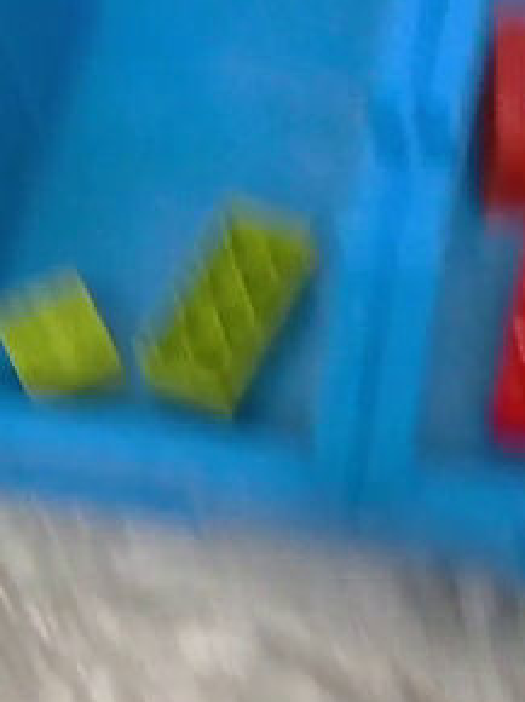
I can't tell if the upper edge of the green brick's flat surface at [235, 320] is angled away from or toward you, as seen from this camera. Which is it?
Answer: away
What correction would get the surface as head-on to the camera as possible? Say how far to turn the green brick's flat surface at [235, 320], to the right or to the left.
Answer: turn it 7° right
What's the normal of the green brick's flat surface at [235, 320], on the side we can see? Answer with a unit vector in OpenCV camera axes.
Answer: (-0.08, -0.52, -0.85)
